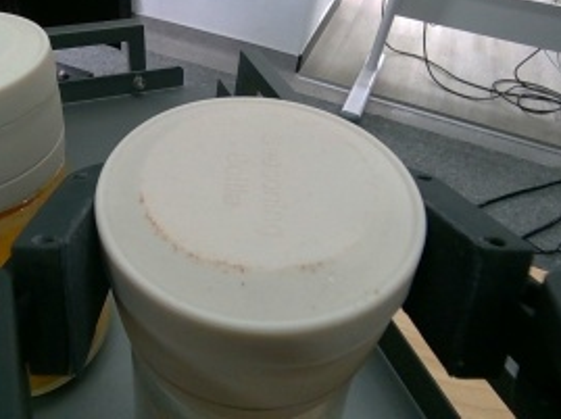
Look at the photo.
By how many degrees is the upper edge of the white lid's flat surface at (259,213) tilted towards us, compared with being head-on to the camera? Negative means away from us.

-41

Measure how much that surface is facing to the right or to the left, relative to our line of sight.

Right by 7°.

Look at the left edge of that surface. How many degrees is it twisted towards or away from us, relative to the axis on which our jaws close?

0°.

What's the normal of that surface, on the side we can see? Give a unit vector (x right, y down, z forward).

x=0.13, y=-0.66, z=-0.74

